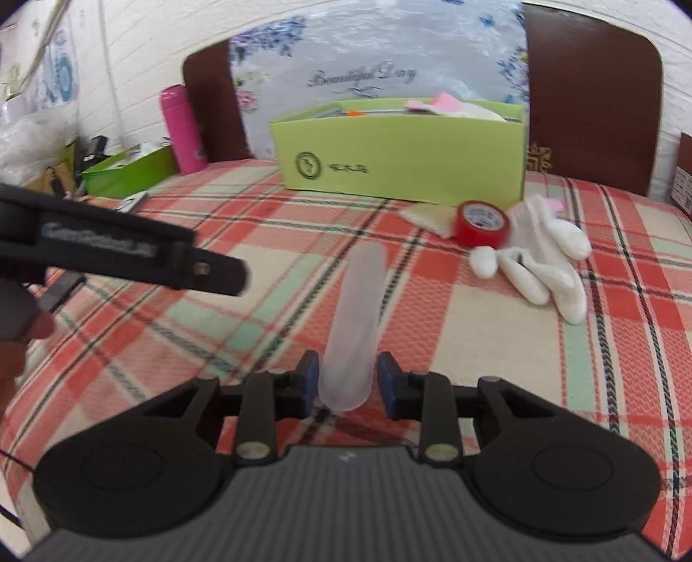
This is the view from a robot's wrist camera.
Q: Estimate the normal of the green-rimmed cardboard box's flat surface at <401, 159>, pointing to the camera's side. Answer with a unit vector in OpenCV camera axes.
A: (-0.48, 0.61, -0.63)
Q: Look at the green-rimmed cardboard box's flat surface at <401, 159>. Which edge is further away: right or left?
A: The left edge
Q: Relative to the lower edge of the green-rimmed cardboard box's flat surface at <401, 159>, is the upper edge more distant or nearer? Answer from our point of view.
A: Nearer
